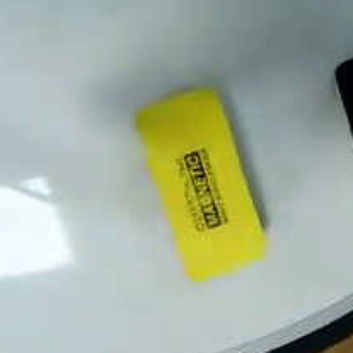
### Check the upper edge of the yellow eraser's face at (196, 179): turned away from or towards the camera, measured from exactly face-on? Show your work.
Normal (right, down, forward): [0.03, 0.13, -0.99]
Result: Towards the camera.

